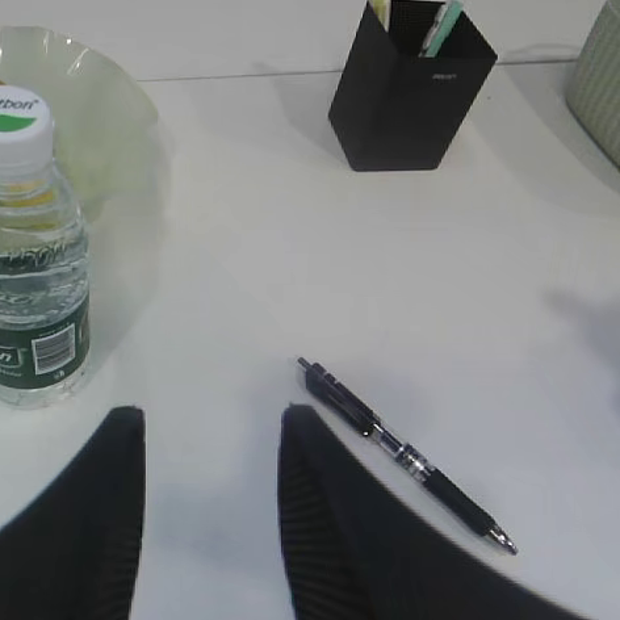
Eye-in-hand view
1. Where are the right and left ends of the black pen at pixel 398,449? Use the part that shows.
517,553 and 297,361
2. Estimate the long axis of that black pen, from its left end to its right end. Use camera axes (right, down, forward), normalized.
(0.75, 0.63, -0.22)
